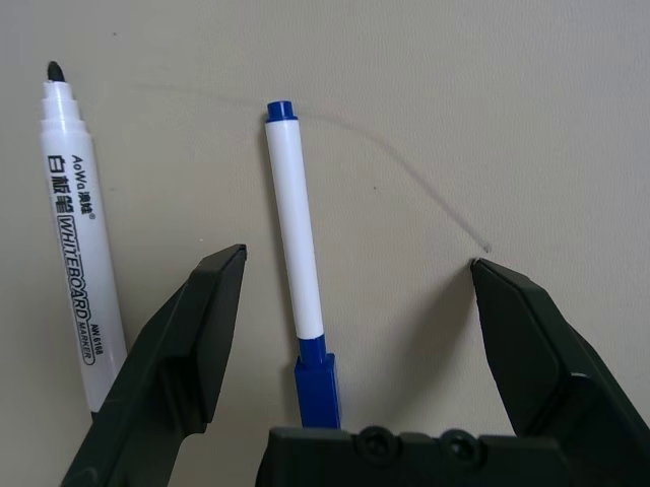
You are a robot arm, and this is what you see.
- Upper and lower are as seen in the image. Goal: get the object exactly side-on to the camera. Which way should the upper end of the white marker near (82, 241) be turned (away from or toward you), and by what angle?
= Turn it away from me by 8°.
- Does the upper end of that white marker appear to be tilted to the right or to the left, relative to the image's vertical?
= Left.
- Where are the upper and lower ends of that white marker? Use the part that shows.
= (52, 62) and (111, 407)
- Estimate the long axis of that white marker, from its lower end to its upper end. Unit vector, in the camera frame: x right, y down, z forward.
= x=-0.05, y=-0.98, z=-0.18
